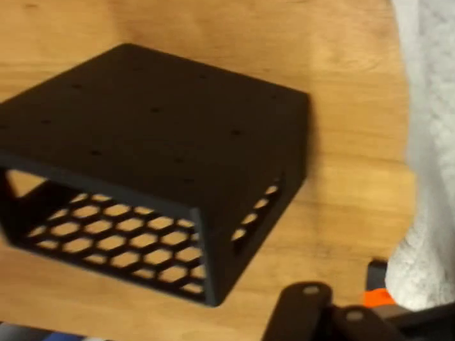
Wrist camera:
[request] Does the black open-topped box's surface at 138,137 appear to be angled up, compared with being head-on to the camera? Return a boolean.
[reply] true
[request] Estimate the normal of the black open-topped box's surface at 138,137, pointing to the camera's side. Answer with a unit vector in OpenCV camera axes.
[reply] (-0.04, -0.78, -0.63)
